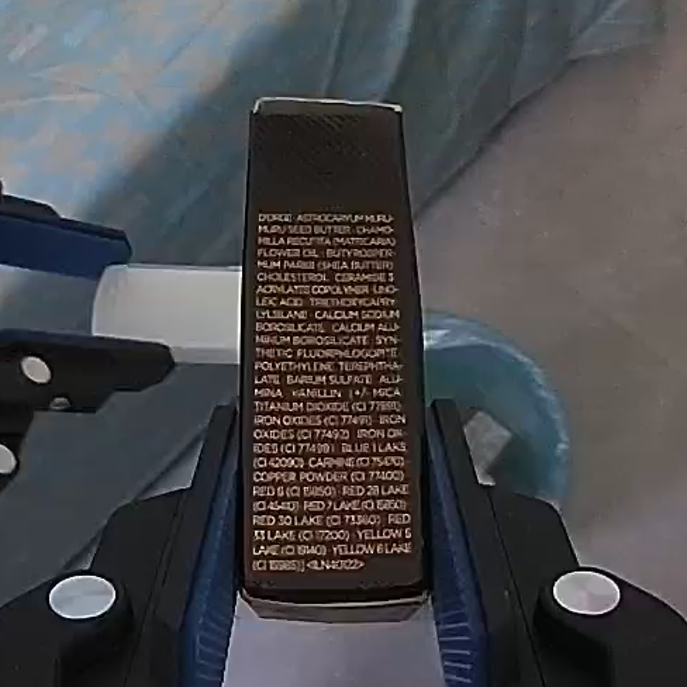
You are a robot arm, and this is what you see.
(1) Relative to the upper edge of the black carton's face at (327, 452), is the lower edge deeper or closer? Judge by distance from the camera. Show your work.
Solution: Normal (right, down, forward): x=0.04, y=-0.45, z=-0.89
Result: closer
